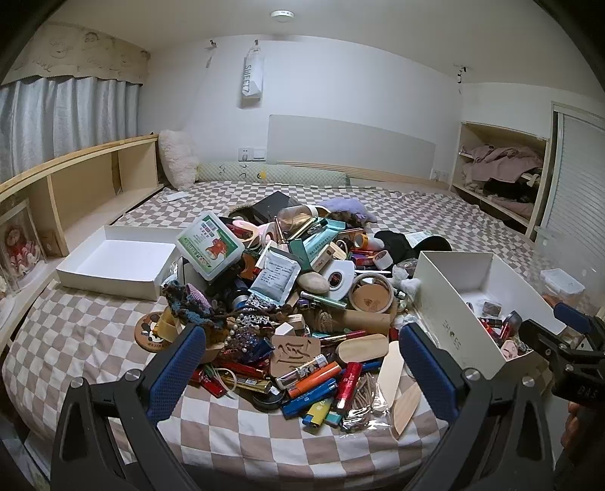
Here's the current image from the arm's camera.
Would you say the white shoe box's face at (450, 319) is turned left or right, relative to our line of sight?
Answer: Left.
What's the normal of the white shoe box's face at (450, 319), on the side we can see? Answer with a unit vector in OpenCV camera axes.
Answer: [-1.00, 0.01, -0.05]
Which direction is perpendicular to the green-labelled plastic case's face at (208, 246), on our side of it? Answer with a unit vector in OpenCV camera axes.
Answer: [0.29, -0.35, -0.89]
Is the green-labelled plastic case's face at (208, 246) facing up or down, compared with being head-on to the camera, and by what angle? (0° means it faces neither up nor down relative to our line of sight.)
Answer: Up by 20°.
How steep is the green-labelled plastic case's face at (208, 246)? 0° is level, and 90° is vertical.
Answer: 41°.
